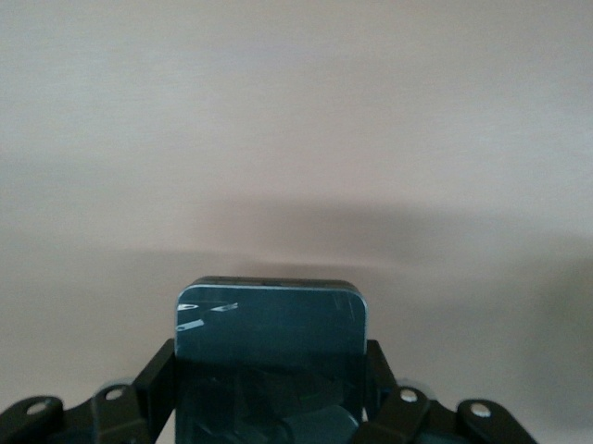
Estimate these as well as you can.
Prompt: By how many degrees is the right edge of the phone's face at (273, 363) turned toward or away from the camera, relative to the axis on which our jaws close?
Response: 1 degree away

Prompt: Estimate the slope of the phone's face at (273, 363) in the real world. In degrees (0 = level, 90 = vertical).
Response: 8 degrees

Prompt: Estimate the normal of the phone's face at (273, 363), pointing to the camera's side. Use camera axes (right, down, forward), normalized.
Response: [0.02, 0.02, -1.00]

